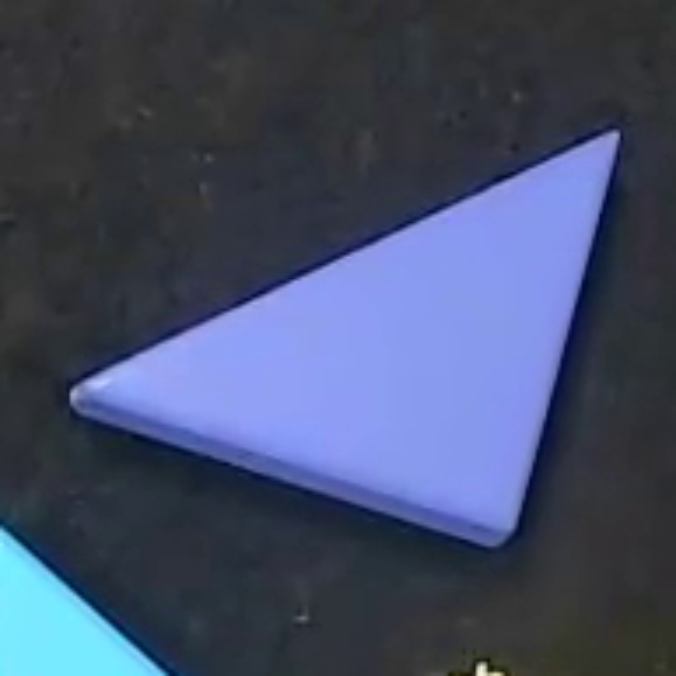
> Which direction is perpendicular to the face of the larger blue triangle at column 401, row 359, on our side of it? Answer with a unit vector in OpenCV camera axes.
[0.13, -0.32, -0.94]
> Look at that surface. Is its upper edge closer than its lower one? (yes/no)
no
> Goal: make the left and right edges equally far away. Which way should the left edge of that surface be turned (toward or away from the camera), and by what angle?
turn it away from the camera by 10°
